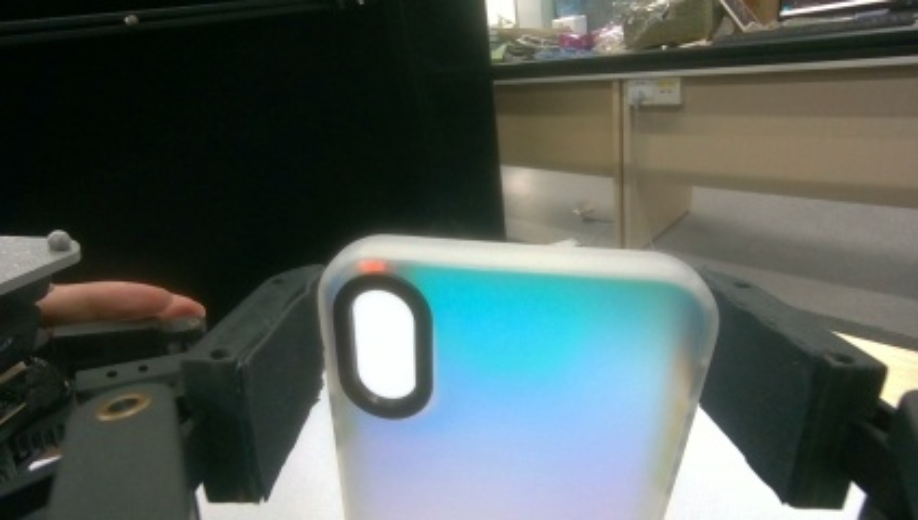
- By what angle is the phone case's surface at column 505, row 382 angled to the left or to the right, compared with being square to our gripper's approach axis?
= to the left by 4°
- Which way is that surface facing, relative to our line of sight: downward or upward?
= downward
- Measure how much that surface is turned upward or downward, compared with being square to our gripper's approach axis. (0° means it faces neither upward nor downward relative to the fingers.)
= downward by 1°
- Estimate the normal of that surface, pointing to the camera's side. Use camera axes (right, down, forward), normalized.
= x=-0.06, y=0.32, z=-0.94
